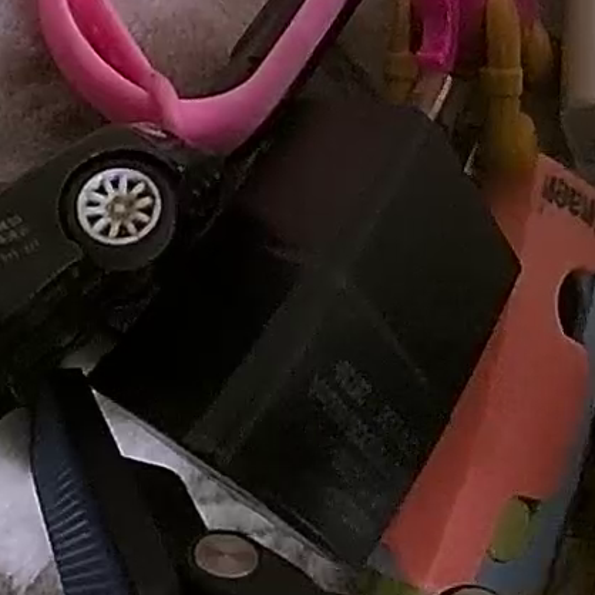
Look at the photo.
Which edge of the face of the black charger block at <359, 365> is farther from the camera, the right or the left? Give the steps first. Normal (right, down, forward): [0.63, 0.12, -0.77]
Result: Right.
